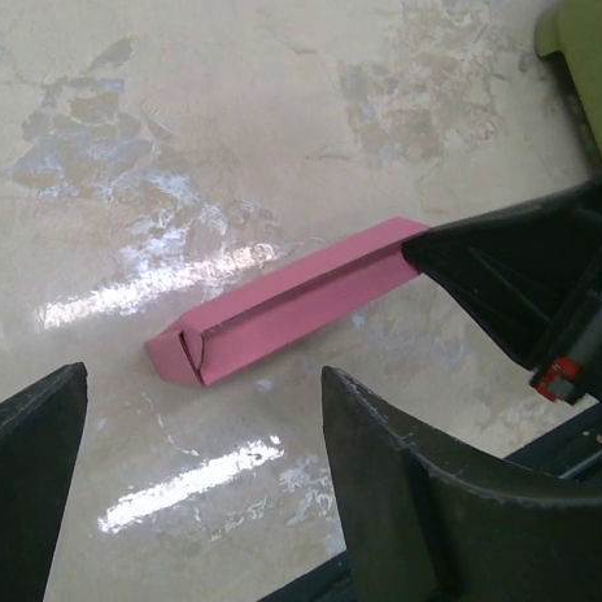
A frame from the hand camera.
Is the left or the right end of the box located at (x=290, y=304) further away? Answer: The right end.
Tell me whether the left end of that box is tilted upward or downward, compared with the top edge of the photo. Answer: Downward.
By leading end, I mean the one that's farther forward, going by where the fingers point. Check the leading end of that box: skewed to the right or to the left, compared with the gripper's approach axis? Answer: To the right.
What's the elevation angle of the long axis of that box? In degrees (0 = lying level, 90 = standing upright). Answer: 1 degree.
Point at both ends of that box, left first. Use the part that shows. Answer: (x=156, y=371) and (x=431, y=233)
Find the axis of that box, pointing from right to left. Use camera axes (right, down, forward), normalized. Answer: (-0.80, 0.41, -0.44)
